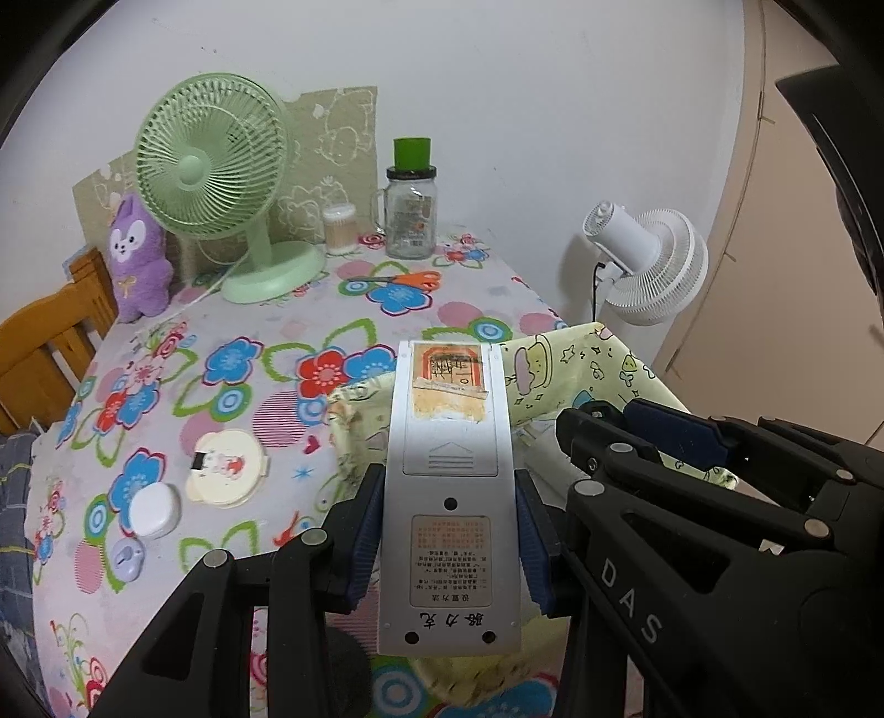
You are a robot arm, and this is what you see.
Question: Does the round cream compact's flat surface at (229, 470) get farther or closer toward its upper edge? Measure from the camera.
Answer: farther

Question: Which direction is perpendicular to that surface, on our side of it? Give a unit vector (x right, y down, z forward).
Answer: (0.03, -0.72, -0.69)

